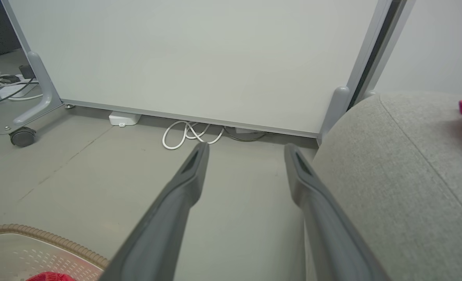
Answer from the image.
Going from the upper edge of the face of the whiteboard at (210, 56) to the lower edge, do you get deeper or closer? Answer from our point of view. deeper
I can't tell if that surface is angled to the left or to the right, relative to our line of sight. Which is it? to the left
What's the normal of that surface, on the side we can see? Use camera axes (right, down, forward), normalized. (-0.20, 0.61, -0.77)
